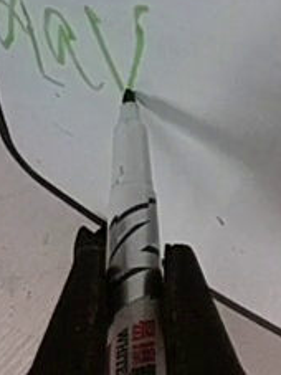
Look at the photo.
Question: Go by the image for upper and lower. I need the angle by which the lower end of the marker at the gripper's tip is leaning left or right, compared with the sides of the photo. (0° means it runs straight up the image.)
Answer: right by 1 deg

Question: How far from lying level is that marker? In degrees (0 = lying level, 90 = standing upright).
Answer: 29 deg

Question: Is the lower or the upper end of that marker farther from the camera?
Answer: the upper end

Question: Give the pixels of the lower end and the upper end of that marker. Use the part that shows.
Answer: (135,374) and (129,89)

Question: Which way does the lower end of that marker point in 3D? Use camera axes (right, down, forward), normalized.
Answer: (0.03, 0.70, -0.71)

